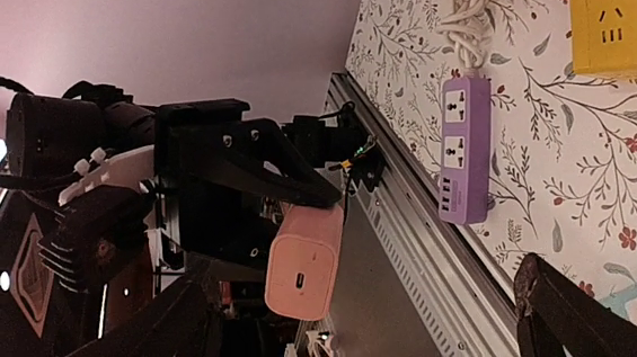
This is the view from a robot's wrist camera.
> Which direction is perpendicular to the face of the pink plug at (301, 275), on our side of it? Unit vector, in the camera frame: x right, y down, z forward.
[-0.13, 0.33, -0.94]
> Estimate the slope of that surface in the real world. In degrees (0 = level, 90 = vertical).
66 deg.
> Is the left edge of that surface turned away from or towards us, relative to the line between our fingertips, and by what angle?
1 deg away.
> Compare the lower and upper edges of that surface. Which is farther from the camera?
Lower.
